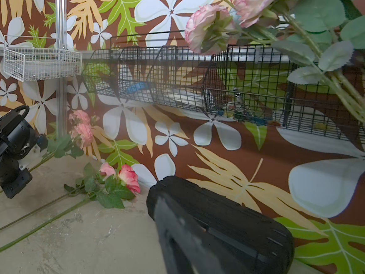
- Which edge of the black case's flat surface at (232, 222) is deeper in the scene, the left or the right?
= Right.
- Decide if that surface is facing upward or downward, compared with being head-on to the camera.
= Up.
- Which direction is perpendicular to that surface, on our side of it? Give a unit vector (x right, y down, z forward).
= [0.11, -0.94, -0.32]
